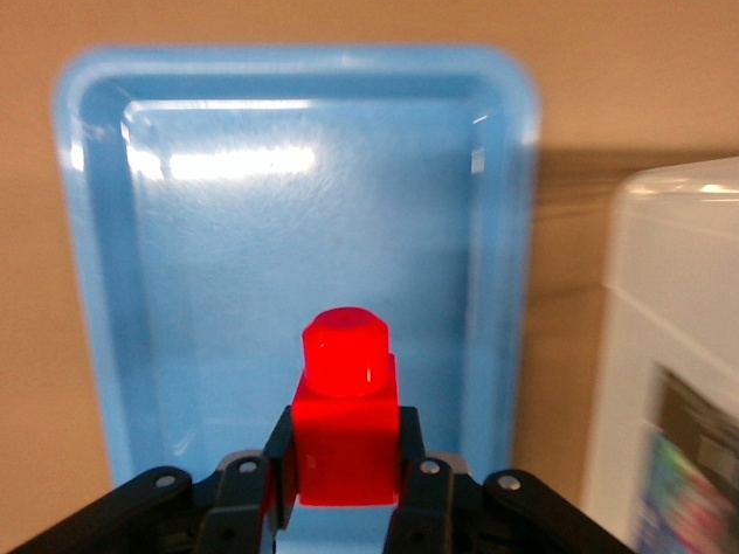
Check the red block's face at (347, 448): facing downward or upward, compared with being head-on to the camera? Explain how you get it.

Normal (right, down, forward): x=-0.06, y=0.17, z=-0.98
Result: Down.

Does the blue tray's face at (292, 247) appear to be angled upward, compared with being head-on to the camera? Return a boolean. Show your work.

Normal (right, down, forward): x=-0.03, y=0.24, z=-0.97
Result: False

